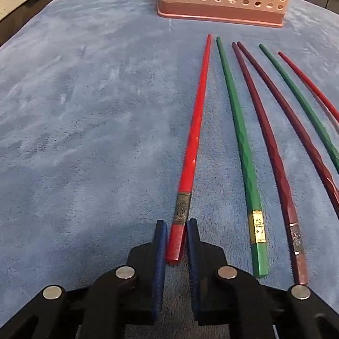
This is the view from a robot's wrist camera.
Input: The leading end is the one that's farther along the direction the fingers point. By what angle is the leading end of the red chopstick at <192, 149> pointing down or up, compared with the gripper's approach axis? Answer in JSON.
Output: {"direction": "up", "degrees": 42}
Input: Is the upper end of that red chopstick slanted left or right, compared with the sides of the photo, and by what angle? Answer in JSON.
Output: {"direction": "right", "degrees": 9}
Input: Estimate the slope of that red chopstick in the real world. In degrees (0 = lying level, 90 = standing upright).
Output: 0 degrees
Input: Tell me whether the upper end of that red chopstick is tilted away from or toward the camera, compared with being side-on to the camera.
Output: away
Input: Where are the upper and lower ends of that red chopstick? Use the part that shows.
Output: <209, 34> and <172, 264>
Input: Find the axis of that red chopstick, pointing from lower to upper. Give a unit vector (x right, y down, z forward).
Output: x=0.18, y=-0.85, z=0.50
